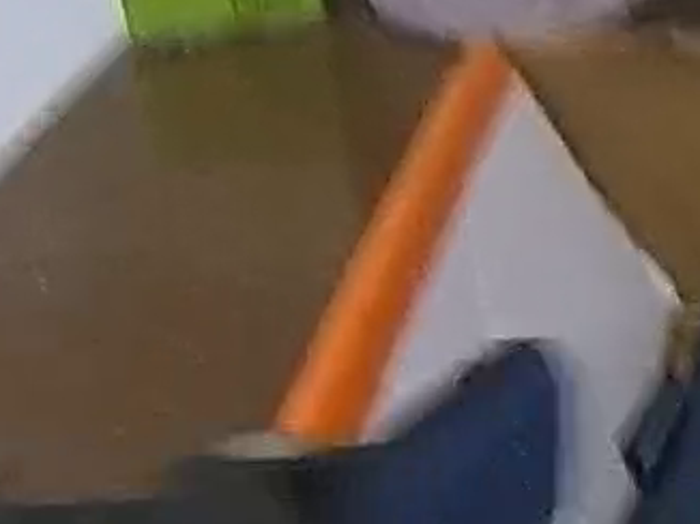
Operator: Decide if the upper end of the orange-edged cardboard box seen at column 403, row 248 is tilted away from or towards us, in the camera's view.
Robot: Away from us
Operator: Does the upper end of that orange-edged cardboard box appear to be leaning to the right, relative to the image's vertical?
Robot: Yes
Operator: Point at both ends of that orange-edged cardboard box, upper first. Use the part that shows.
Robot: column 500, row 48 and column 311, row 449
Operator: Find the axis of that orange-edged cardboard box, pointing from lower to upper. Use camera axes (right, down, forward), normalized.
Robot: [0.28, -0.51, 0.81]
